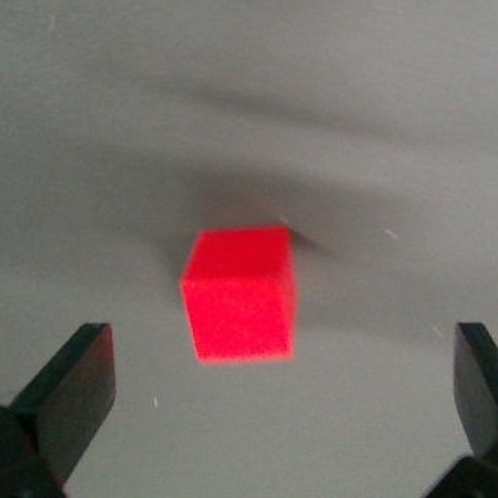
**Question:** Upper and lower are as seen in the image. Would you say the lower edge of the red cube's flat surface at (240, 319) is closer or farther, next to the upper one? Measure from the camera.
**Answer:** farther

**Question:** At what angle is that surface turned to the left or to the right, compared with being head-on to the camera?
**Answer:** 8 deg to the left

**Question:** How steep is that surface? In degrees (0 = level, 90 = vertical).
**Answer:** 2 deg

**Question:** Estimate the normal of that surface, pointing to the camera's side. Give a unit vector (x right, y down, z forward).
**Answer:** (-0.11, 0.48, -0.87)

